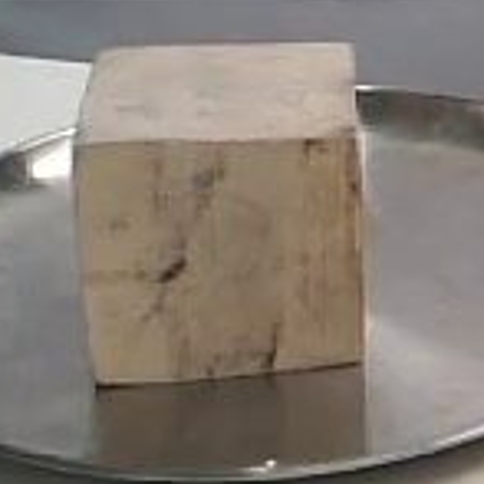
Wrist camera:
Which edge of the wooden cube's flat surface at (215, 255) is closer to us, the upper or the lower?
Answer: upper
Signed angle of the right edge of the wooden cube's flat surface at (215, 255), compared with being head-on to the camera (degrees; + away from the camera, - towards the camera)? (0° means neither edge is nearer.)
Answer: -1
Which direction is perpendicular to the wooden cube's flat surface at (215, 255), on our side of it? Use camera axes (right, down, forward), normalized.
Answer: [0.00, 0.43, -0.90]
